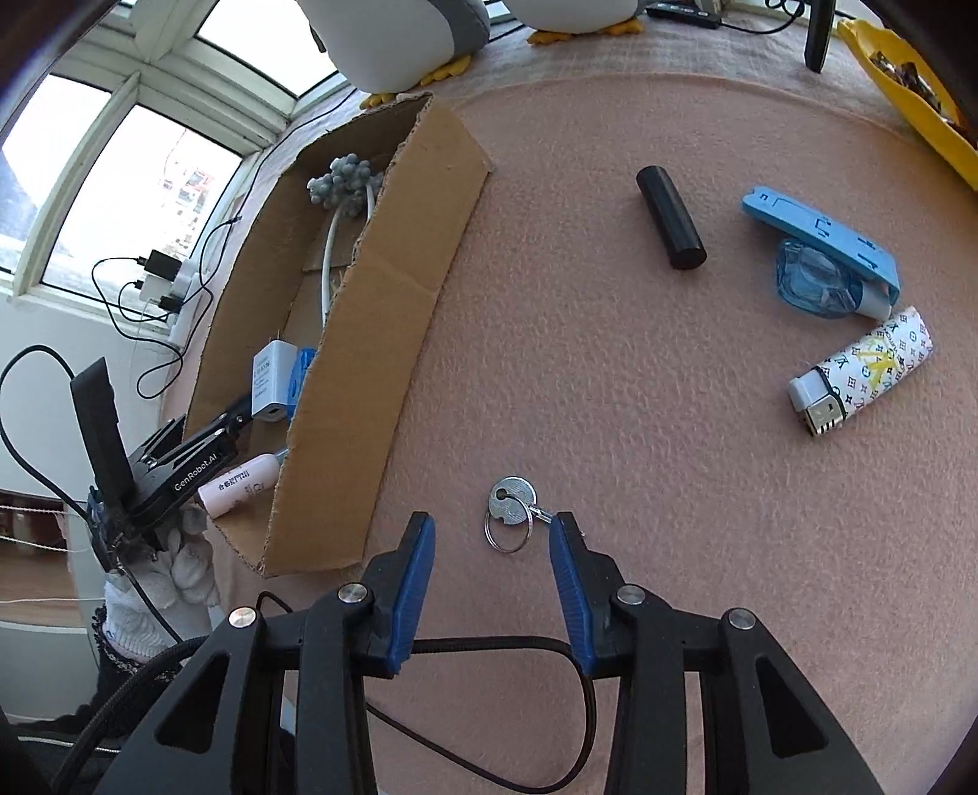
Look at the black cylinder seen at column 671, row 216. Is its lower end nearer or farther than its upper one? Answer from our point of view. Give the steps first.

Ends: lower column 693, row 268; upper column 646, row 167
Axis, upper to lower (right, down, forward): (0.11, 0.95, -0.28)
Result: nearer

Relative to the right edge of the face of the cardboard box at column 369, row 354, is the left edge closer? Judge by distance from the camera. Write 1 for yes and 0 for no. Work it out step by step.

Normal (right, down, forward): (0.86, 0.24, -0.46)
Result: 1

